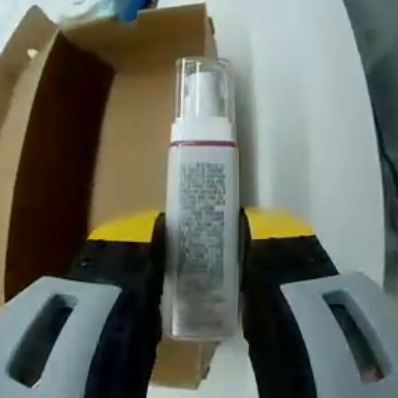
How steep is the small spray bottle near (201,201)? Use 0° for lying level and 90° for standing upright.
1 deg.

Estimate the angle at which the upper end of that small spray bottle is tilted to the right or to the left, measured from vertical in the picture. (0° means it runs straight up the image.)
To the right by 1 deg.

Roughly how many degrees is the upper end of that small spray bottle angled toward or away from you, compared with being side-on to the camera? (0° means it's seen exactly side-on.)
Away from me by 8 deg.

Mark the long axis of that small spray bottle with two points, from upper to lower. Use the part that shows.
(203,58) and (197,340)

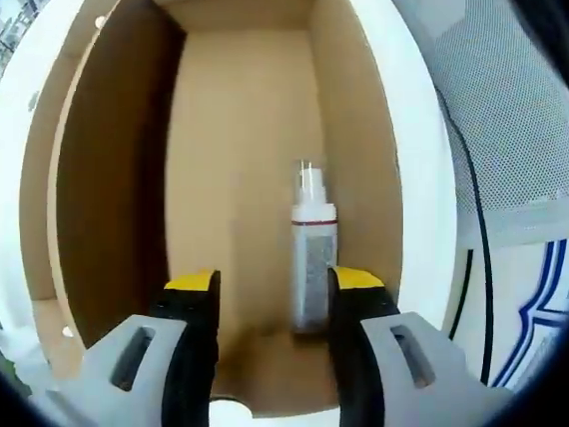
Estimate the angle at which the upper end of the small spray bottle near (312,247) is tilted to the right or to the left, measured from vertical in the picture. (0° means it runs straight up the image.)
To the right by 1 deg.

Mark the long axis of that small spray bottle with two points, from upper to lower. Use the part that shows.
(312,160) and (307,332)

